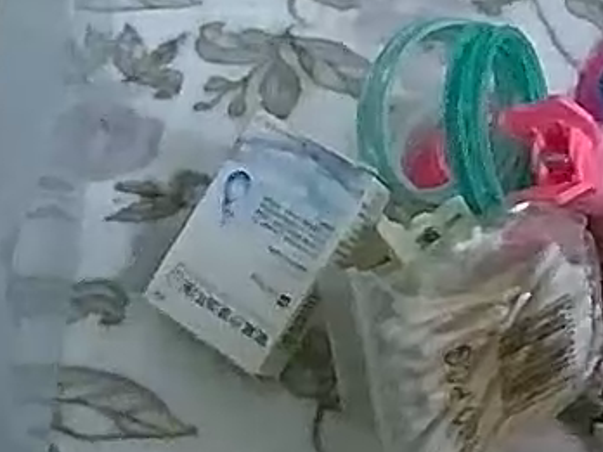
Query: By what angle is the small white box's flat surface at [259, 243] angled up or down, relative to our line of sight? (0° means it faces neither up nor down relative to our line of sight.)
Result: Up by 11°.
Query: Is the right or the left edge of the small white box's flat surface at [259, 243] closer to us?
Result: The right edge.
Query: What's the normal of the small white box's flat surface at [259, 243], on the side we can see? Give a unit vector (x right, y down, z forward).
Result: [-0.28, -0.19, -0.94]
